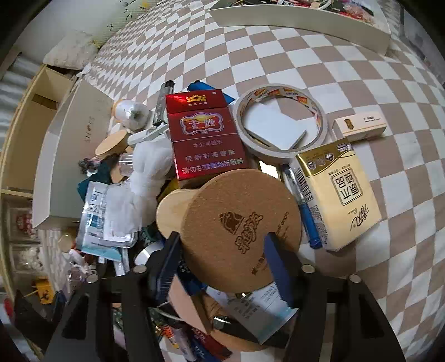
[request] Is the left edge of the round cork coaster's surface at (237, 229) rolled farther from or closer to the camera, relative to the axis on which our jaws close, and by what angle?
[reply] closer to the camera by 9 degrees
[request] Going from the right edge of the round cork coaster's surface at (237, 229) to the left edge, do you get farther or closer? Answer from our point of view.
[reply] closer
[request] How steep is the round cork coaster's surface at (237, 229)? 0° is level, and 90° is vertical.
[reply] 33 degrees
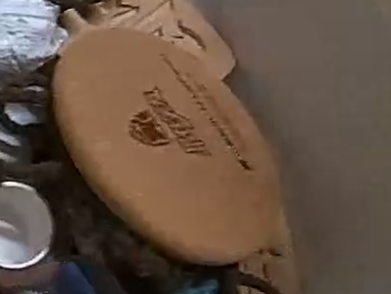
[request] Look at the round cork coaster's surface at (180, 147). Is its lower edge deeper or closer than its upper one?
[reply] closer
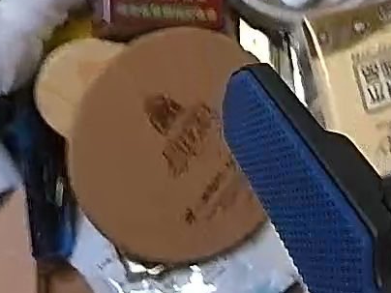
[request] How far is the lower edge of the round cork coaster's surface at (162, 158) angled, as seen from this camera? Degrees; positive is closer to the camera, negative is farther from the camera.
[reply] -2
